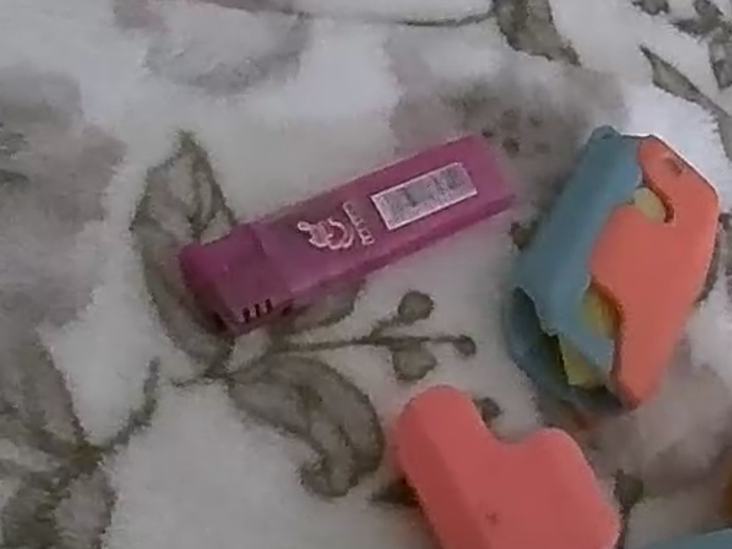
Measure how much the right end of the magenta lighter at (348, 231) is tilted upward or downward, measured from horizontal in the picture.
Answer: 25 degrees upward.
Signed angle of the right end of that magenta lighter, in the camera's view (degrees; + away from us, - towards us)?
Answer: 33
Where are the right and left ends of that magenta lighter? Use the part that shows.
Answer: (500, 161) and (196, 304)
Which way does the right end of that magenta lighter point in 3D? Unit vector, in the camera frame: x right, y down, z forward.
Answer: [0.76, -0.38, 0.52]
